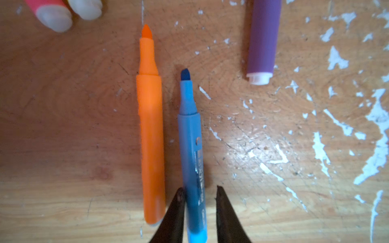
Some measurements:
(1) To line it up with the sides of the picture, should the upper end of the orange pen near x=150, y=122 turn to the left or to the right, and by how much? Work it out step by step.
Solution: Ends: upper x=146, y=24; lower x=155, y=223
Result: Turn it right by 3°
